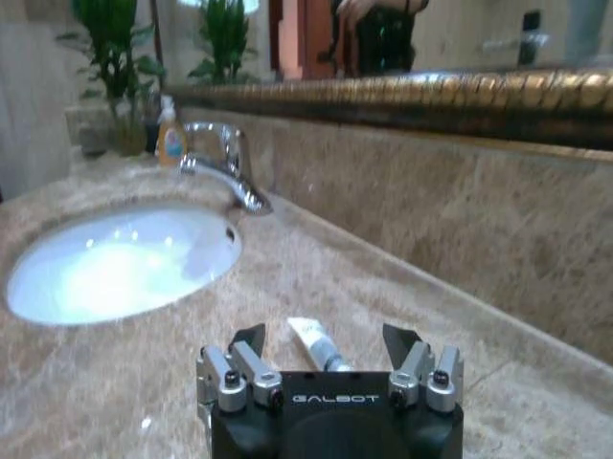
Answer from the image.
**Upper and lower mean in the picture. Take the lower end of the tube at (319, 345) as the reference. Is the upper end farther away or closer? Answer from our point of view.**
farther away

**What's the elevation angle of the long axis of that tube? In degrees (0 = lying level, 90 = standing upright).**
10°

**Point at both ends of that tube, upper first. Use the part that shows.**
(292, 313) and (347, 378)

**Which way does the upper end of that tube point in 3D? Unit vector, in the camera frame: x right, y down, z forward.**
(-0.42, -0.15, 0.90)

